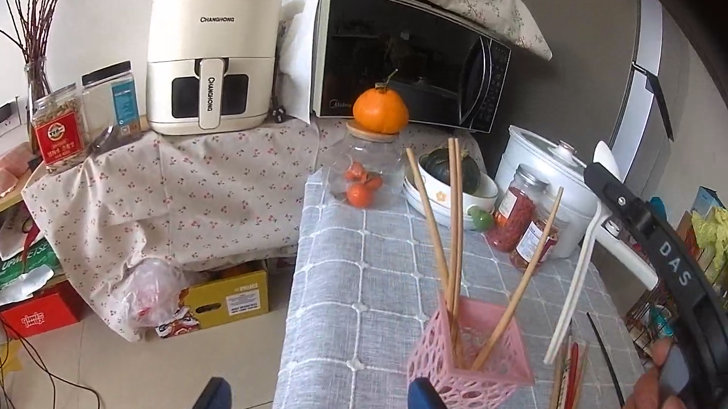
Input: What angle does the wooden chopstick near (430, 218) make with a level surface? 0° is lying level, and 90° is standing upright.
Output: 49°
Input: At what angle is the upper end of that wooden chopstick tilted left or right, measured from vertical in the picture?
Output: 15° left
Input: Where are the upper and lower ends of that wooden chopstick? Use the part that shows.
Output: (408, 148) and (447, 290)
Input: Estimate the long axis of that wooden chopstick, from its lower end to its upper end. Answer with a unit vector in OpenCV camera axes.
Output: (-0.30, -0.96, 0.00)
